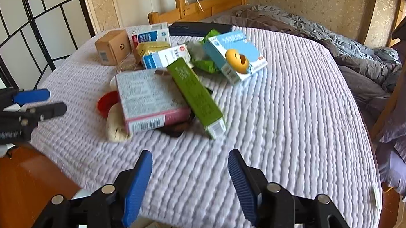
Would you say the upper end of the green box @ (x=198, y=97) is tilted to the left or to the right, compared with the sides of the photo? left
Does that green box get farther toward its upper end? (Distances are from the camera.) yes
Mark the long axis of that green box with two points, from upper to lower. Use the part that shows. (x=173, y=61) and (x=222, y=134)
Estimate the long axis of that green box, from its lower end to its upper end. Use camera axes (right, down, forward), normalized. [-0.50, -0.77, 0.40]
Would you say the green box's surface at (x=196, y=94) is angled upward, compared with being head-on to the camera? yes
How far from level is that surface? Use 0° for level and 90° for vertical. 25°
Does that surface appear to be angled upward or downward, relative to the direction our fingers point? up
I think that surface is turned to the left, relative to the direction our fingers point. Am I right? yes
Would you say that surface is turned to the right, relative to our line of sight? no
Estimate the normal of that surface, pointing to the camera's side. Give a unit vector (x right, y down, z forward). [-0.26, -0.33, -0.91]
